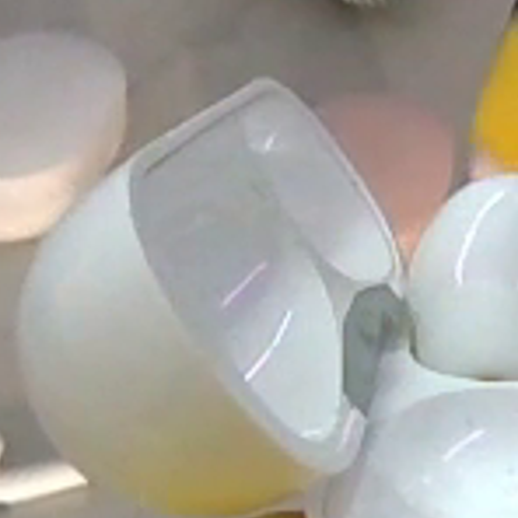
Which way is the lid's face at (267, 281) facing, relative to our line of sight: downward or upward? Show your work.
Normal (right, down, forward): x=0.78, y=-0.53, z=-0.33
Result: up
